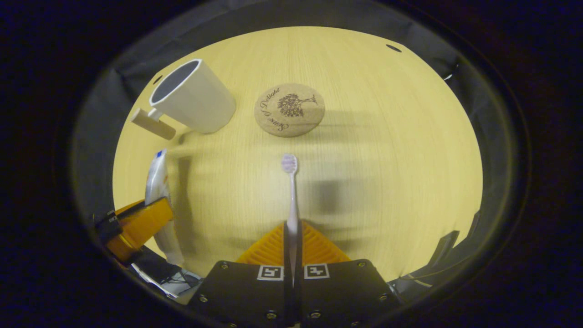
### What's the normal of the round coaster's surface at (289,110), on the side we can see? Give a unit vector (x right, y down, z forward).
(-0.09, -0.20, -0.97)

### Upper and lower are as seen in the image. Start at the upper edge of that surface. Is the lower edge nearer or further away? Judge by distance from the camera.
nearer

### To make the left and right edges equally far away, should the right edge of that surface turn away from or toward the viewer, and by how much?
turn it away from the viewer by 7 degrees

